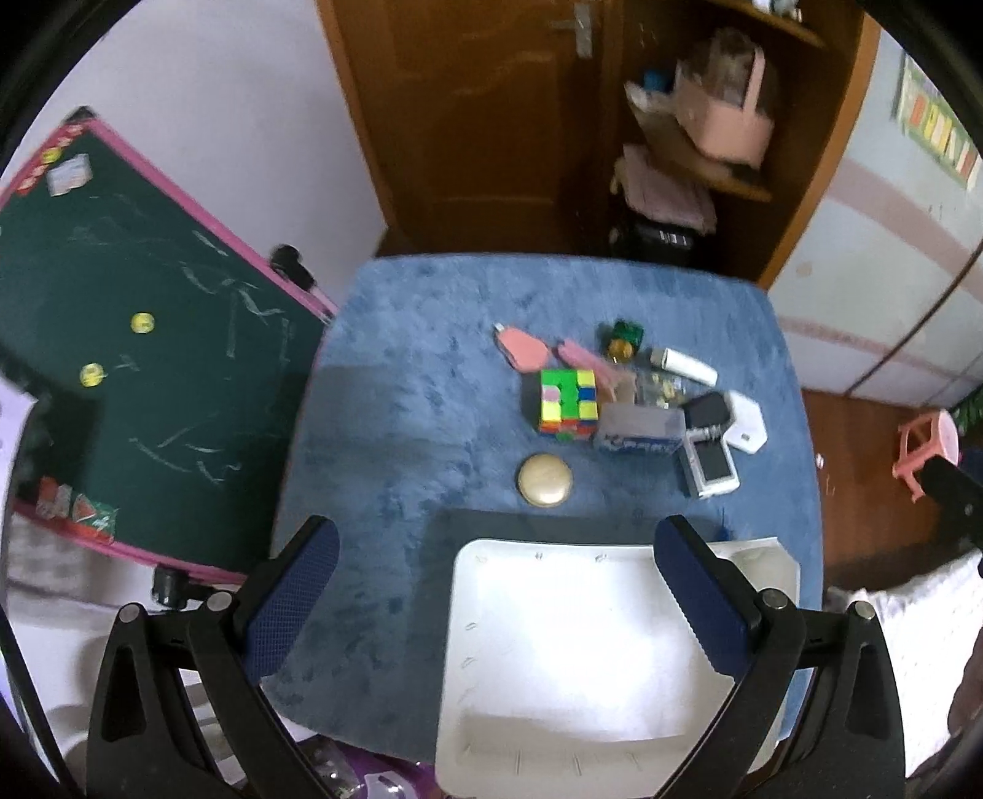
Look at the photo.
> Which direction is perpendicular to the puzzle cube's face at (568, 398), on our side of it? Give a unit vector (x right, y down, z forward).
(-0.11, -0.43, -0.89)
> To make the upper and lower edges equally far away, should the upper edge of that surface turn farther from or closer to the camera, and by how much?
Turn it 26° closer to the camera.
